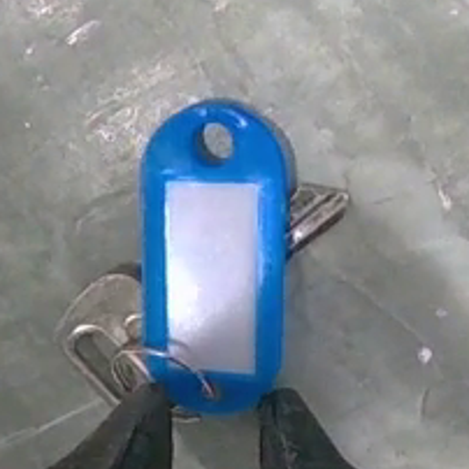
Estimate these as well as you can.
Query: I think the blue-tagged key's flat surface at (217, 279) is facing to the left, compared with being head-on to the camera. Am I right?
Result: yes
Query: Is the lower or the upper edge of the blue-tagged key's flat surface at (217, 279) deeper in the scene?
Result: lower
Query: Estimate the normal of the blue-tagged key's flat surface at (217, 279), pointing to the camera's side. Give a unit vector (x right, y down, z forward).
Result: [-0.13, 0.25, -0.96]
